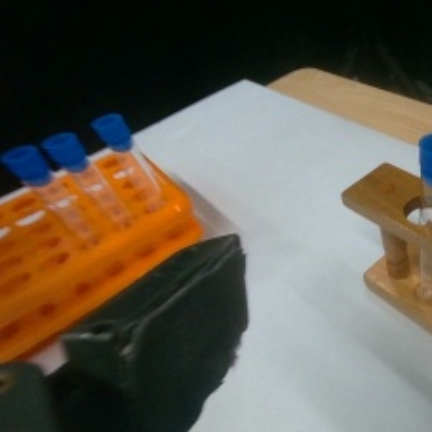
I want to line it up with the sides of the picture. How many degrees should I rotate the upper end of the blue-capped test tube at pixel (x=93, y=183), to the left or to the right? turn it to the right by 39 deg
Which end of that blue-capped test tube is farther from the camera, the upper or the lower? the lower end
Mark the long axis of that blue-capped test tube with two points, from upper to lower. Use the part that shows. (x=53, y=135) and (x=128, y=226)
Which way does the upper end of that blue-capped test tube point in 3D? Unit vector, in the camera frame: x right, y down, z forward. (-0.32, -0.65, -0.69)
